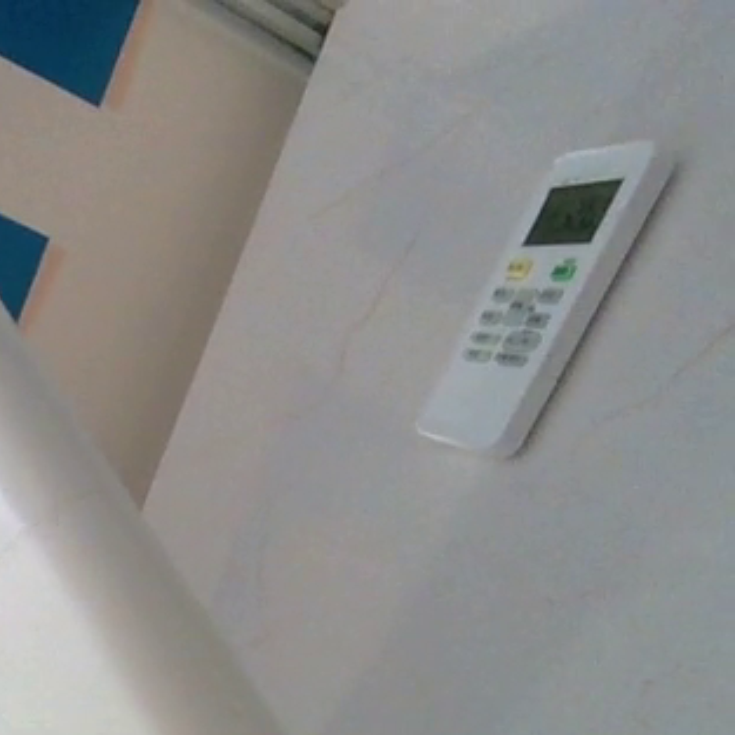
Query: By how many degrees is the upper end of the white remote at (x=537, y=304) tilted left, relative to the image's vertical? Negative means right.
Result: -27
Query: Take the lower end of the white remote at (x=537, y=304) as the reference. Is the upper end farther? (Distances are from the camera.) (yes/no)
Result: yes
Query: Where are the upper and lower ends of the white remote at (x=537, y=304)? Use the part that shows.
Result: (x=625, y=135) and (x=462, y=450)
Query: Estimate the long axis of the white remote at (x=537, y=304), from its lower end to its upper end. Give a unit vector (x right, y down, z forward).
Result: (0.39, -0.91, 0.16)
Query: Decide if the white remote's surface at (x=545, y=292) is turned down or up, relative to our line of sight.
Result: up
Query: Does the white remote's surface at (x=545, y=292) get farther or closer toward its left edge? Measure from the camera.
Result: farther
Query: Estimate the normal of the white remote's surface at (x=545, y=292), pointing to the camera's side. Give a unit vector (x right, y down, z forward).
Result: (-0.74, -0.41, -0.53)
